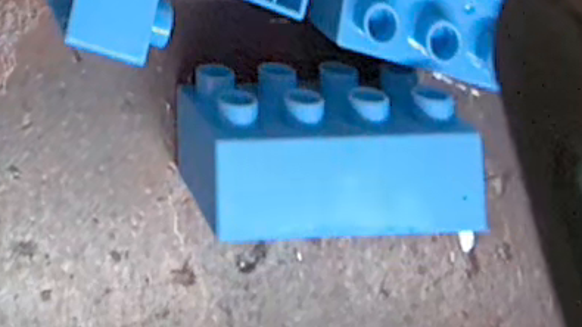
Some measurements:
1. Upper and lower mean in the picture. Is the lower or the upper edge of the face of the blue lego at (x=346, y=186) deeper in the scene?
the lower edge
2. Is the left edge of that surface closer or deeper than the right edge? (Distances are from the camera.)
closer
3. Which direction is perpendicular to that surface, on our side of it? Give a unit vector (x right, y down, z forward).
[0.35, 0.37, -0.86]
